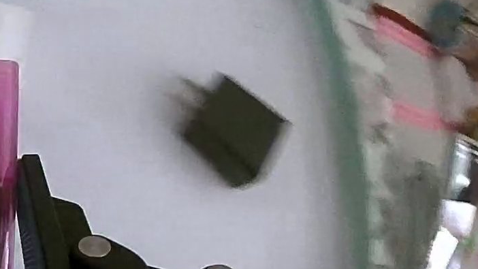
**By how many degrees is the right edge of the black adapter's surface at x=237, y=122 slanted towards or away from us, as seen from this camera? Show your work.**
Normal (right, down, forward): (0.44, -0.28, -0.85)
Result: away from us by 27 degrees

